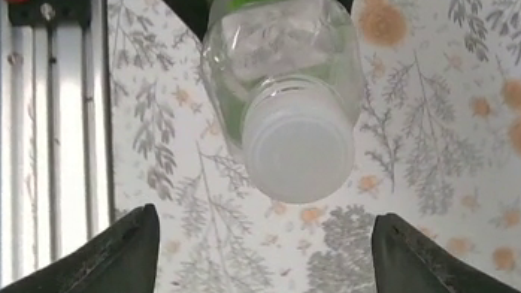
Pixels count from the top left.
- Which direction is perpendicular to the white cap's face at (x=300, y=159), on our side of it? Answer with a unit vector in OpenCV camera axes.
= [0.07, 0.41, -0.91]
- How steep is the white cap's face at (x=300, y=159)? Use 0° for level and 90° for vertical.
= 38°
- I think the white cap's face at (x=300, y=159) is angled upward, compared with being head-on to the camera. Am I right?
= No
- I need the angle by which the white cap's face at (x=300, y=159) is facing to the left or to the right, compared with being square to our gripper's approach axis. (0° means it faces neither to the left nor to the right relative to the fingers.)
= Right by 6°
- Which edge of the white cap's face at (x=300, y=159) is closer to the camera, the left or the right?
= Left
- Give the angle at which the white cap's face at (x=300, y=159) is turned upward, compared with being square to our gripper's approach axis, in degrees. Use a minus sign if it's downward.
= 26
